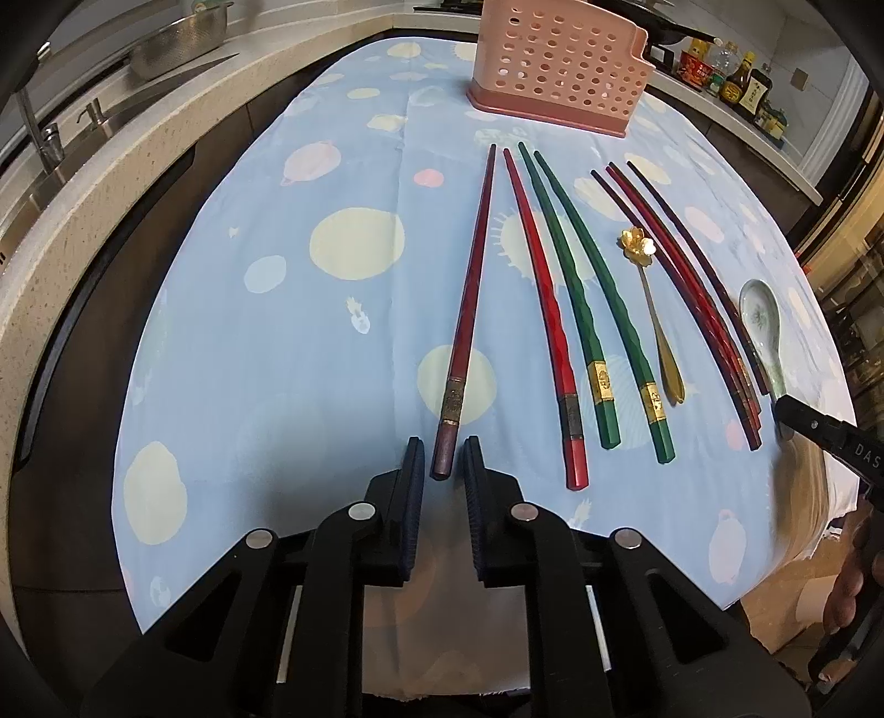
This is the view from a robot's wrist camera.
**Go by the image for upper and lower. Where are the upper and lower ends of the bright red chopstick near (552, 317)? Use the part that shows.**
(505, 149) and (578, 490)

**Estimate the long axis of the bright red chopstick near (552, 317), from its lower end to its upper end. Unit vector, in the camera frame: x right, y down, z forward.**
[-0.02, -0.90, 0.44]

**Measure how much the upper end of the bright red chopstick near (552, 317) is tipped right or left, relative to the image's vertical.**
12° left

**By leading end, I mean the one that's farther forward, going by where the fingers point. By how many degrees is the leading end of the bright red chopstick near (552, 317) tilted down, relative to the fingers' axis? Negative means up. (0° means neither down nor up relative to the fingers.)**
-48

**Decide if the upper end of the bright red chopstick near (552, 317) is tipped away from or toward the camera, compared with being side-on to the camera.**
away from the camera

